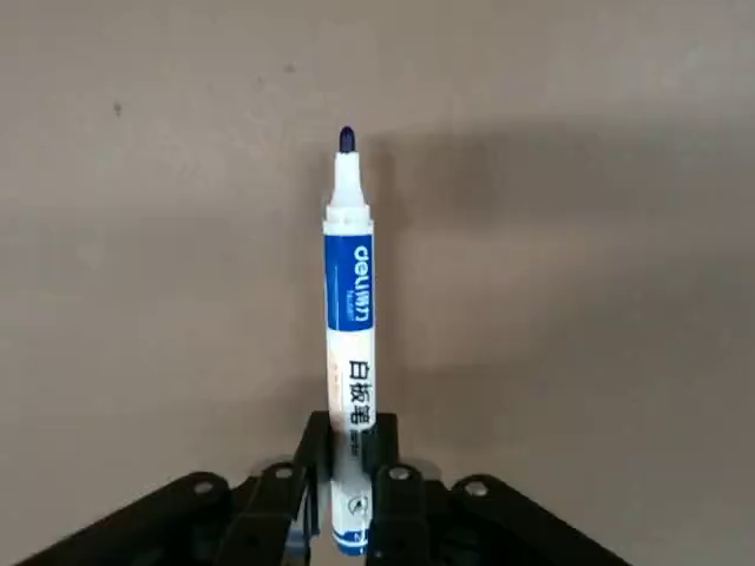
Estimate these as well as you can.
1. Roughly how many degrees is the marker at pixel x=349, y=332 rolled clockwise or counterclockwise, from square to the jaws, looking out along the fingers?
1 deg clockwise
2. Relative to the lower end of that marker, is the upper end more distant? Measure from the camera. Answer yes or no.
No
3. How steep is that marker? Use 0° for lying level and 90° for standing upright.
4 deg
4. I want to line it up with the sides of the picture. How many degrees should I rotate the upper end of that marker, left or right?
0 deg
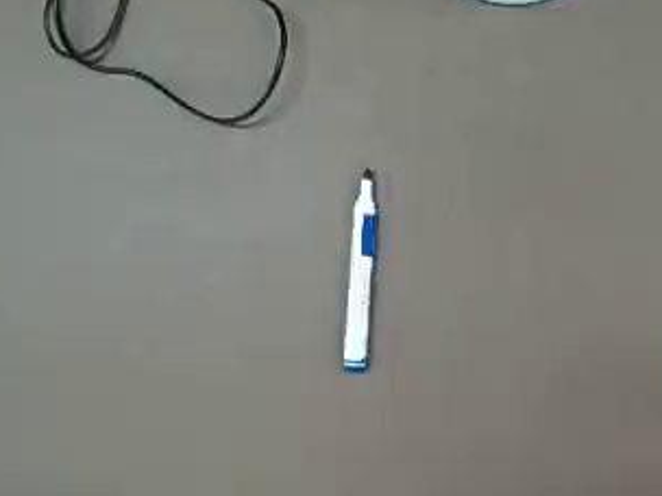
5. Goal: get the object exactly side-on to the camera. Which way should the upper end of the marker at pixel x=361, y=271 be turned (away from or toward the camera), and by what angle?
0 deg
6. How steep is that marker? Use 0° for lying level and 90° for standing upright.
0 deg
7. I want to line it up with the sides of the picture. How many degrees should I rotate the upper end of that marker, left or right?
Turn it 4 deg left
